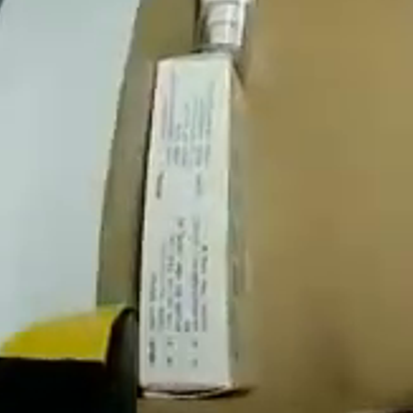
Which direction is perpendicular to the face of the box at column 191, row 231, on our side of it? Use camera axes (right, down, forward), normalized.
[-0.14, -0.34, -0.93]
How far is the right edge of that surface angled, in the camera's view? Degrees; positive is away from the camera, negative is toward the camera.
-10
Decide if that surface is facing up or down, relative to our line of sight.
up
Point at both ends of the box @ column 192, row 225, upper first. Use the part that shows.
column 196, row 52 and column 196, row 396
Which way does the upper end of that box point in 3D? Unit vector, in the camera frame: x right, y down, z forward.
[0.00, -0.94, 0.34]
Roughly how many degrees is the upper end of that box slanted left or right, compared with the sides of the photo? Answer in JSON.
{"direction": "none", "degrees": 0}
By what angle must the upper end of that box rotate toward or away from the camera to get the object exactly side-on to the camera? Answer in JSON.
{"turn": "toward", "degrees": 20}
